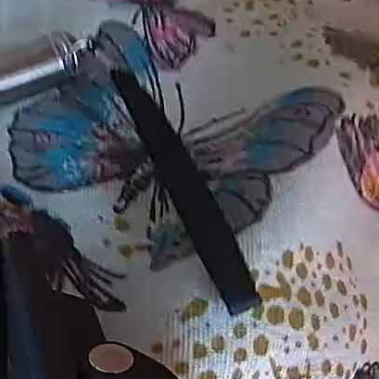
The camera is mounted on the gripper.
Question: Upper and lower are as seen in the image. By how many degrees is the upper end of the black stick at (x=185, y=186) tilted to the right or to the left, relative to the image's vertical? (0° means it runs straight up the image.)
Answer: 28 degrees to the left.

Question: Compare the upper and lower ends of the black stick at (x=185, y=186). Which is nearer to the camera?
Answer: The lower end.

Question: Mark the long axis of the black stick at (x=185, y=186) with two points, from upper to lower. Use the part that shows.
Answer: (x=116, y=65) and (x=247, y=310)

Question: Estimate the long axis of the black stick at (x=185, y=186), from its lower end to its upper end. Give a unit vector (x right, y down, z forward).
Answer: [-0.41, -0.73, 0.54]

